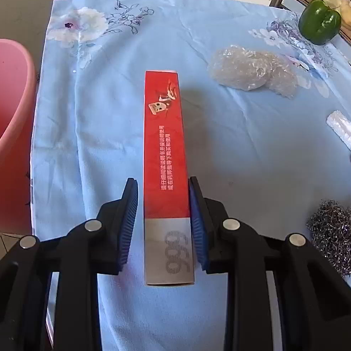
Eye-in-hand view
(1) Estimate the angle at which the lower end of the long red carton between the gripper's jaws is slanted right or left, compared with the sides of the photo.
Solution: 3 deg right
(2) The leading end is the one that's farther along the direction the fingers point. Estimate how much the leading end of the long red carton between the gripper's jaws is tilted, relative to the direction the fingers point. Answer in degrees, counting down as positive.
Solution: -40
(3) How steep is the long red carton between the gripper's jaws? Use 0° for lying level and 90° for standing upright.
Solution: 3 deg
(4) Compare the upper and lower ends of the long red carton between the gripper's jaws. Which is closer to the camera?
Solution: the lower end
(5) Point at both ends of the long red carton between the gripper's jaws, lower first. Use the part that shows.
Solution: (x=171, y=285) and (x=160, y=70)
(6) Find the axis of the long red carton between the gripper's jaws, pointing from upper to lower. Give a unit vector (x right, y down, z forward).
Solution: [0.07, 0.92, -0.39]
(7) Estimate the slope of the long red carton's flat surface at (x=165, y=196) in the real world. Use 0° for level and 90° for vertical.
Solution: 4 deg
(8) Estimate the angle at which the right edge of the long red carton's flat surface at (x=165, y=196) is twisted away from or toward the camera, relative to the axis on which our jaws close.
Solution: 5 deg away from the camera
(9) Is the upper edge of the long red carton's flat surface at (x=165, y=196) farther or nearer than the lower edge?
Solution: farther
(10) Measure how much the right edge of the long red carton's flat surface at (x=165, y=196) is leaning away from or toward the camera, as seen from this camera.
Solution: 7 deg away from the camera
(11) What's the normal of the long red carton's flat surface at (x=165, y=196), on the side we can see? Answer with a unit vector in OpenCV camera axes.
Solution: [0.15, -0.39, -0.91]
